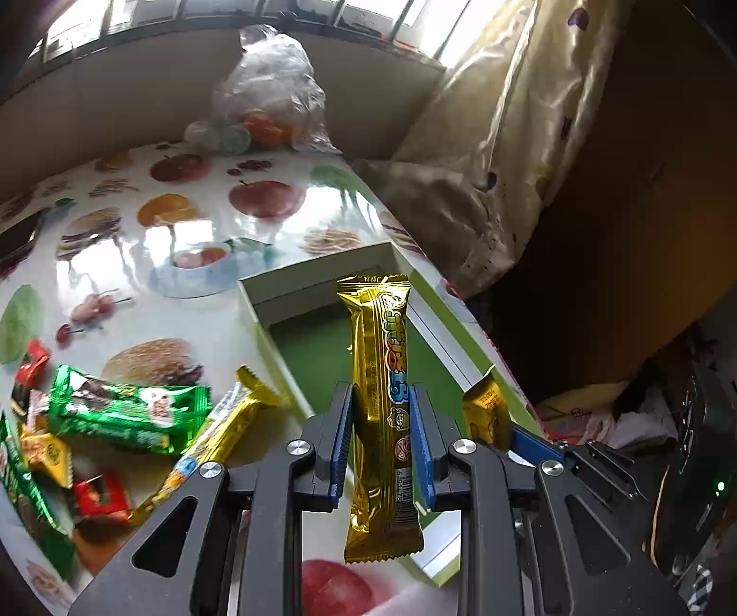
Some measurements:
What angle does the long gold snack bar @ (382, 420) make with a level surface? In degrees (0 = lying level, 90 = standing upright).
13°

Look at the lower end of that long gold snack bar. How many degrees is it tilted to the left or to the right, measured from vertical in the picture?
2° to the right

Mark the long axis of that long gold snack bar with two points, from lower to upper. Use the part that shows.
(386, 562) and (377, 276)

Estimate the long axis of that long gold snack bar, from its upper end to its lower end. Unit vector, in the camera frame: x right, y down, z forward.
(0.02, 0.92, -0.40)

